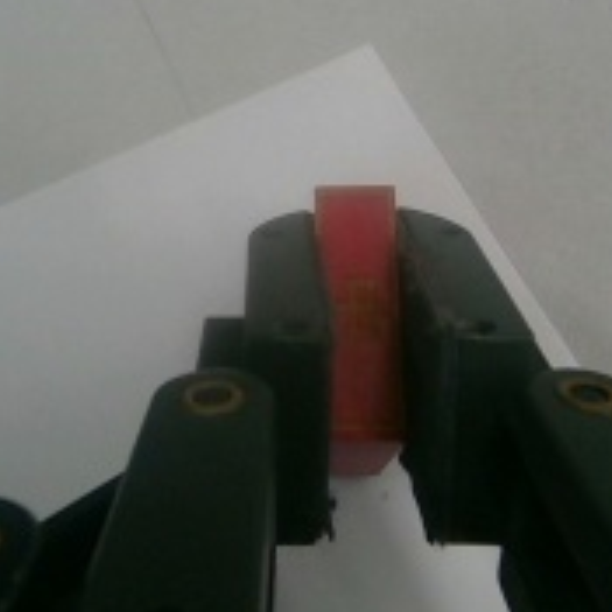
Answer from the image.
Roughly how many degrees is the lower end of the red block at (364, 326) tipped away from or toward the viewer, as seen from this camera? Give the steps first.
Ends: lower (376, 473); upper (354, 185)
Axis, upper to lower (right, down, forward): (0.03, 0.90, -0.43)
Result: Toward by 24°.

